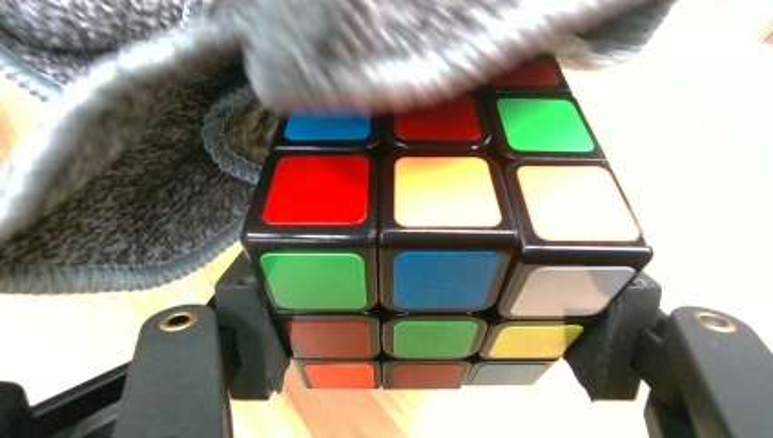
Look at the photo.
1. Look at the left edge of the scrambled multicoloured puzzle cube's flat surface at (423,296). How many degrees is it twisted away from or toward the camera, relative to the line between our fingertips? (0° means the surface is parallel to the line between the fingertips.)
0°
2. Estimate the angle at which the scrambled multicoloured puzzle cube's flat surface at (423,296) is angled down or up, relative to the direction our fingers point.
down by 28°
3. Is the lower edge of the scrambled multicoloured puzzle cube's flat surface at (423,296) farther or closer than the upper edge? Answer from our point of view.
farther
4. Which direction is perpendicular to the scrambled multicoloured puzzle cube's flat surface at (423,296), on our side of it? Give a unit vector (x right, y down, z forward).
x=-0.01, y=0.72, z=-0.69
